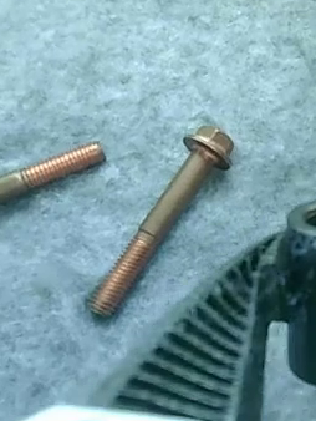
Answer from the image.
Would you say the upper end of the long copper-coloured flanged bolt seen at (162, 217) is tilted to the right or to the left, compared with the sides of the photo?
to the right
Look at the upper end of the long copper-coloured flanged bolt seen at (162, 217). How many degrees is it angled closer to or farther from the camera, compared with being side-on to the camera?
9 degrees farther from the camera
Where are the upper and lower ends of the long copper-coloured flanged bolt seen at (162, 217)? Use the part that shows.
(220, 130) and (96, 314)
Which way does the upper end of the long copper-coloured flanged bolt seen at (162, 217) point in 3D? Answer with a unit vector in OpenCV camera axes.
(0.52, -0.84, 0.16)
